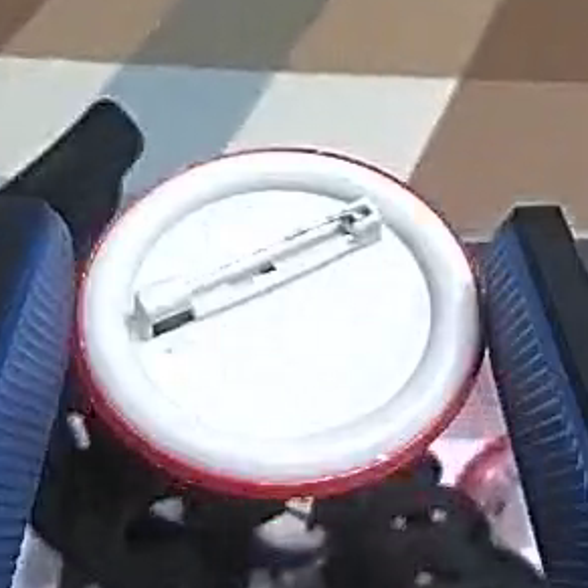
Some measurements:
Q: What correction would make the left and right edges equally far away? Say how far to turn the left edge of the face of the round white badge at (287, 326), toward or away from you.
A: turn it toward me by 3°
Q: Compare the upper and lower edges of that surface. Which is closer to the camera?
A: lower
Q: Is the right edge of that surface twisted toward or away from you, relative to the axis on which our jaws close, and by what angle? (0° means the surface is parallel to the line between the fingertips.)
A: toward by 3°
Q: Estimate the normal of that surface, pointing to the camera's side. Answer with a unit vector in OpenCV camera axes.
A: x=-0.04, y=-0.48, z=-0.88
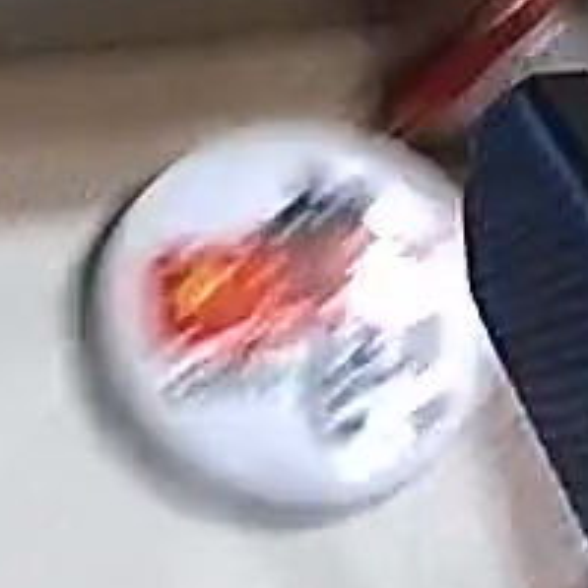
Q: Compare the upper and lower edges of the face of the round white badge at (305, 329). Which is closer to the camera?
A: lower
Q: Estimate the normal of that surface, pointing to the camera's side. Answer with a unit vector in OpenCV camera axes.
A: x=0.37, y=-0.25, z=-0.89
